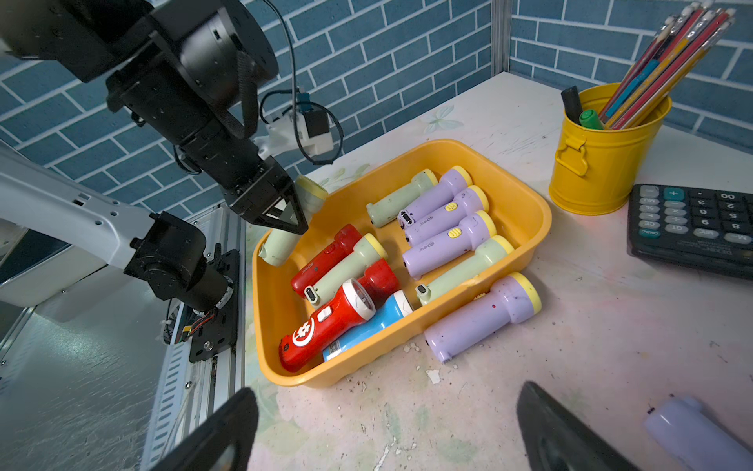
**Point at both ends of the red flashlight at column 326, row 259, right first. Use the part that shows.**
column 357, row 230 and column 293, row 289

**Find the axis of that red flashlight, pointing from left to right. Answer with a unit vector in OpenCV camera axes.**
x=0.75, y=-0.65, z=0.13

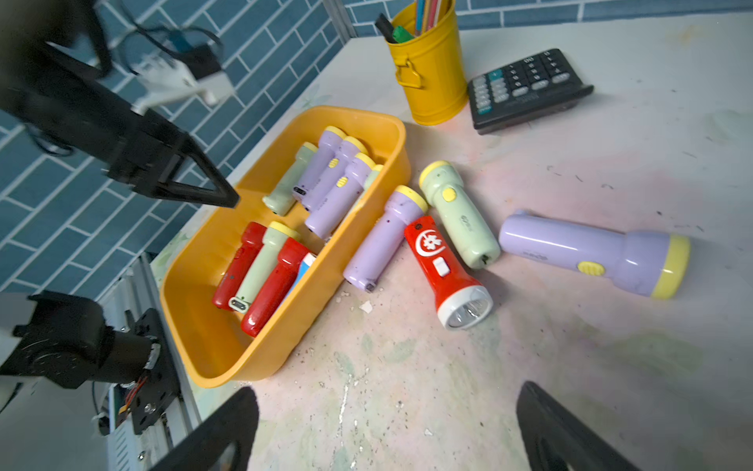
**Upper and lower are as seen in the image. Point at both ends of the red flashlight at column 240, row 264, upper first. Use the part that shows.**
column 261, row 224 and column 218, row 307

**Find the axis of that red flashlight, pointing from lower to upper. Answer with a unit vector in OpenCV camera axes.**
x=0.38, y=-0.89, z=0.26

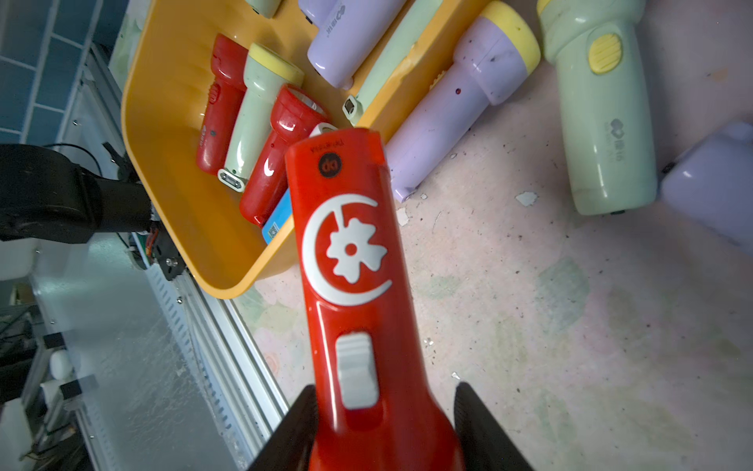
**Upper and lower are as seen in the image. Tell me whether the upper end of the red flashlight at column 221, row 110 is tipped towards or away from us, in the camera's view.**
towards

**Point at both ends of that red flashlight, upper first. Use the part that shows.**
column 235, row 41 and column 207, row 173

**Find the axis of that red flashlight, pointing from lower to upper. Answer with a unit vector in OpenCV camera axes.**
x=0.46, y=-0.80, z=-0.39

